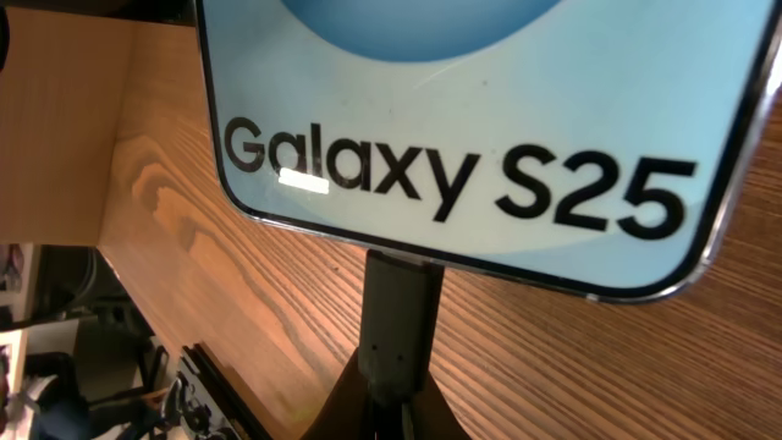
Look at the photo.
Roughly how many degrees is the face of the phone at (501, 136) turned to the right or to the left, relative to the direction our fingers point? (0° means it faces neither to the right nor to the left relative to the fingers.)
26° left
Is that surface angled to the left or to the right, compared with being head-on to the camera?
Left
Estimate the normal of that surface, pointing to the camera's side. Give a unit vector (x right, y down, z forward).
[-0.44, 0.30, -0.85]
